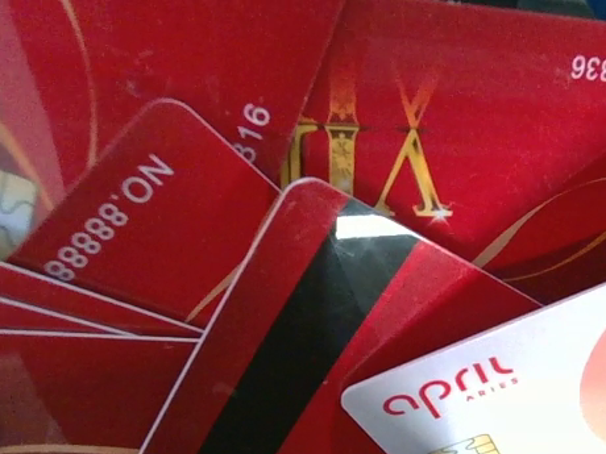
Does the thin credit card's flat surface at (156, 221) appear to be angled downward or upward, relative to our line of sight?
Down.
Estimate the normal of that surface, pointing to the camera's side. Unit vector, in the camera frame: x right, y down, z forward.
(0.07, 0.18, -0.98)
